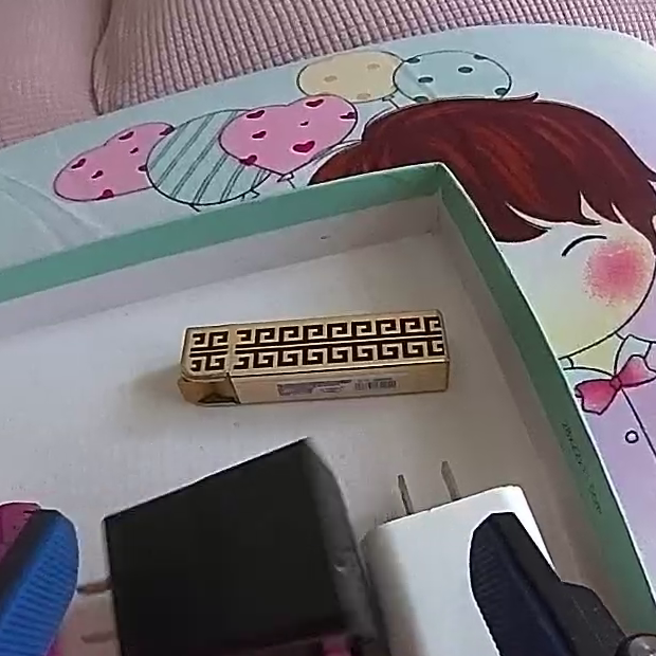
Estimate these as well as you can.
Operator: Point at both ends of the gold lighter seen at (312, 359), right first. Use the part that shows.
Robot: (447, 347) and (177, 370)
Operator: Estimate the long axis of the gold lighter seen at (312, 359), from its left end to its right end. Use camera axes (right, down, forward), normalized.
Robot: [0.99, -0.09, -0.06]
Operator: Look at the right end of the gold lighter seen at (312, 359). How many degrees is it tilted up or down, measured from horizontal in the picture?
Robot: Up by 5 degrees
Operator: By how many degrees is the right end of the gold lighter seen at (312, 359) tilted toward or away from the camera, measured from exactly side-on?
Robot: Toward by 5 degrees
